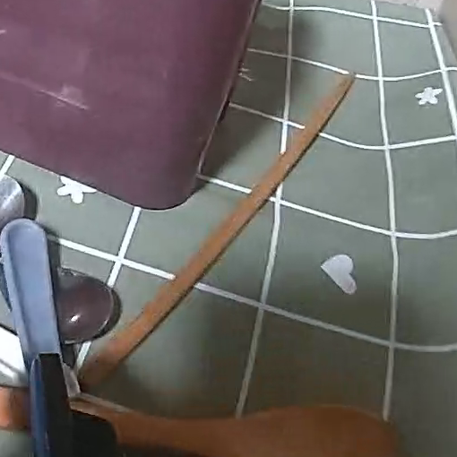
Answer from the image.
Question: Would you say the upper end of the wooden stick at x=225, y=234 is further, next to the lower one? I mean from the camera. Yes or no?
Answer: yes

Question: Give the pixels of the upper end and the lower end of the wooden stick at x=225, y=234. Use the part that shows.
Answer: x=353, y=75 and x=83, y=384

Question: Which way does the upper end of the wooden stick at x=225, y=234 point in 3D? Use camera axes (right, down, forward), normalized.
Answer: (0.52, -0.57, 0.63)

